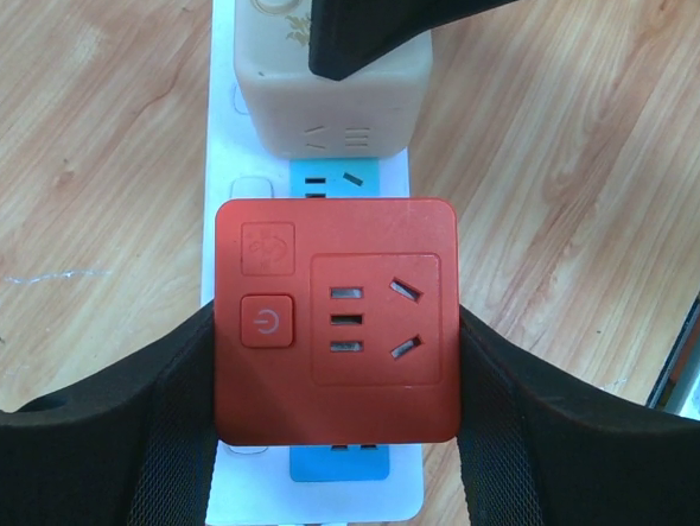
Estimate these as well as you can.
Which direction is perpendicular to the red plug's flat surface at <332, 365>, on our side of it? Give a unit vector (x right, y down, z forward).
[0.04, -0.06, -1.00]

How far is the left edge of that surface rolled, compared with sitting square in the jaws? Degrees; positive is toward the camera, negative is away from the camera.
2

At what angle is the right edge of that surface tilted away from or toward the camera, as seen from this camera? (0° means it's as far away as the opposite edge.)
0°

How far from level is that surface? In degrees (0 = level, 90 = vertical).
6°

